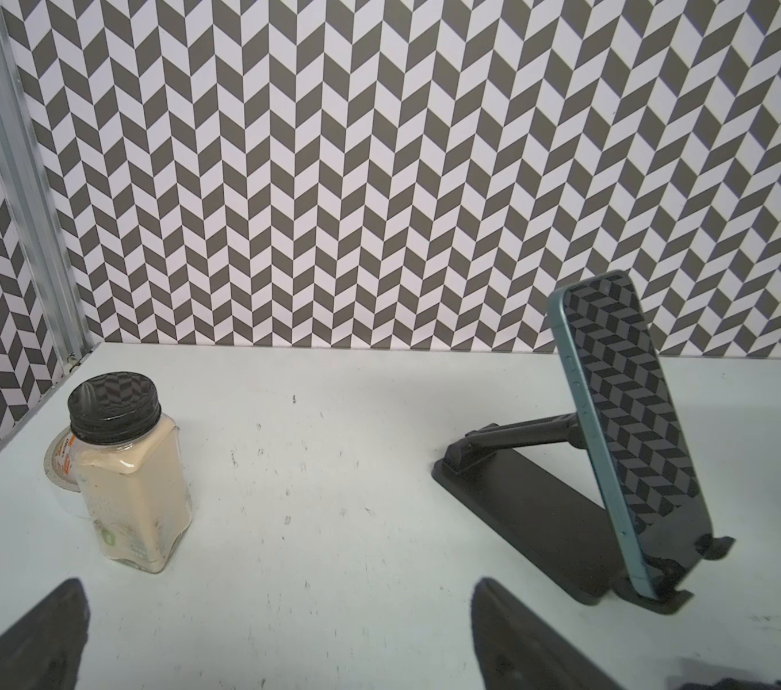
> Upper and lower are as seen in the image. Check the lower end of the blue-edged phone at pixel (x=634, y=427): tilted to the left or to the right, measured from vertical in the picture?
To the right
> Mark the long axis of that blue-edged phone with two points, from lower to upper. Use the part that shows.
(x=682, y=601) and (x=590, y=278)
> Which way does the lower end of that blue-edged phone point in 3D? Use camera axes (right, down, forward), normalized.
x=0.29, y=0.96, z=-0.01
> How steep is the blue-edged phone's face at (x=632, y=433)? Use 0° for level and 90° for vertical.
53 degrees
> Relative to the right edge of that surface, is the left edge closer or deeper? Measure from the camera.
Closer
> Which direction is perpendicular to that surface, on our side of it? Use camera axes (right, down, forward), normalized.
x=0.63, y=-0.21, z=-0.75
